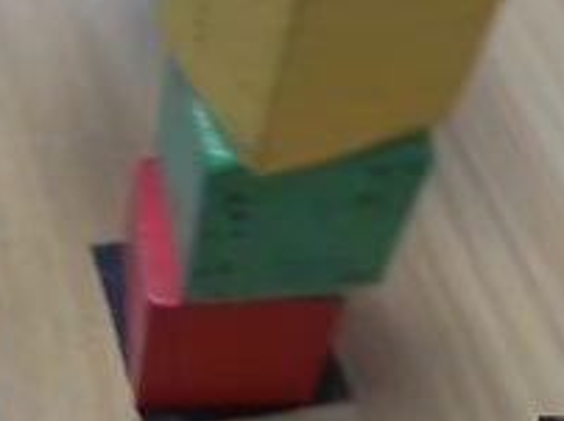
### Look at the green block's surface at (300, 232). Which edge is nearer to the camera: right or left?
left

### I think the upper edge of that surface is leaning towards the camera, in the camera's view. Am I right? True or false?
true

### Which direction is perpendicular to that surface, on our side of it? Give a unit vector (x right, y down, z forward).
[0.19, 0.74, -0.64]

